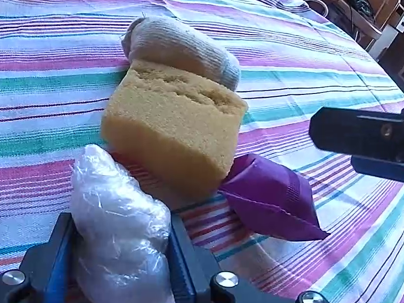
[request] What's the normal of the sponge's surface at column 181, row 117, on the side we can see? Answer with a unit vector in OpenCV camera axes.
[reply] x=0.32, y=-0.65, z=-0.69
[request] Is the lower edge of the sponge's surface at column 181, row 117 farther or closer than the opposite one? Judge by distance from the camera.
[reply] Closer.
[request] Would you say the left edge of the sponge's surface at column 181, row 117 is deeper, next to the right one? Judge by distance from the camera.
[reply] No.
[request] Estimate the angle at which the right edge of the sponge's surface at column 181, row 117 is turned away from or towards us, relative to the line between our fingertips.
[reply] Away from us by 6 deg.
